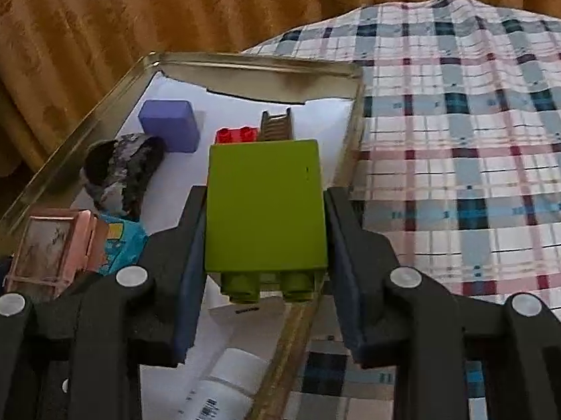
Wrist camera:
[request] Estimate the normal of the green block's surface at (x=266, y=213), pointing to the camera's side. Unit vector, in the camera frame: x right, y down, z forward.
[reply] [-0.01, -0.31, -0.95]
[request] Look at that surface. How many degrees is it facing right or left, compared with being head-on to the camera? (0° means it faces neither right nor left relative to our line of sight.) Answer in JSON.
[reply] {"direction": "left", "degrees": 3}
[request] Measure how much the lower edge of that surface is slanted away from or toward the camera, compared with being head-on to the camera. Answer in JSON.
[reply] {"direction": "toward", "degrees": 18}
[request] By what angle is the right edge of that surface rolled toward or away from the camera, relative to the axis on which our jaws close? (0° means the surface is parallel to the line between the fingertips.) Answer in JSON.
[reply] {"direction": "toward", "degrees": 3}
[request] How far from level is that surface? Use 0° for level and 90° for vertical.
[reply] 19 degrees
